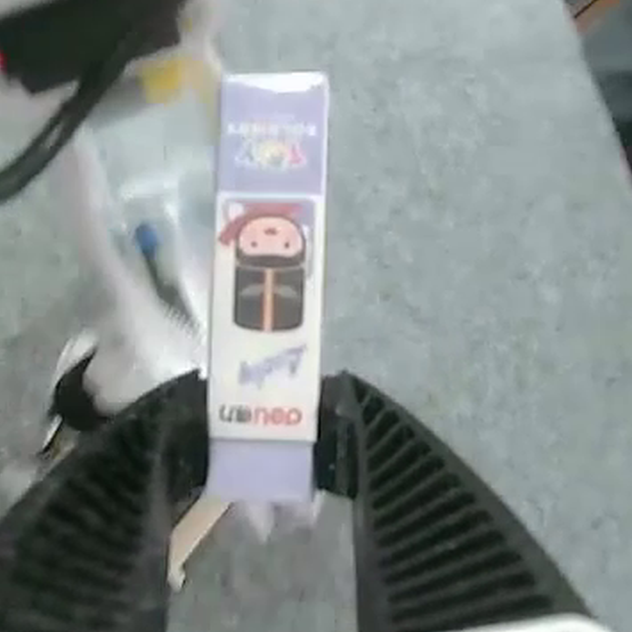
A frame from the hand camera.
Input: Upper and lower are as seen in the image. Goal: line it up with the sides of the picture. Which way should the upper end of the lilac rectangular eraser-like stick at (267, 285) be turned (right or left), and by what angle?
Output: Turn it 2 degrees left.
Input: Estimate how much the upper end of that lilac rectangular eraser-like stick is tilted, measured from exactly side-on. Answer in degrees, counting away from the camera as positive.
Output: -2
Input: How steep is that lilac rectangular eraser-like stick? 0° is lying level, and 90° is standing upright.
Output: 21 degrees.
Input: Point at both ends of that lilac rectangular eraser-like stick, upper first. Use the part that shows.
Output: (274, 71) and (259, 500)
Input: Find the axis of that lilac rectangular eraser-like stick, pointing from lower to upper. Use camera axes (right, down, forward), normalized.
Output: [0.04, -1.00, -0.07]
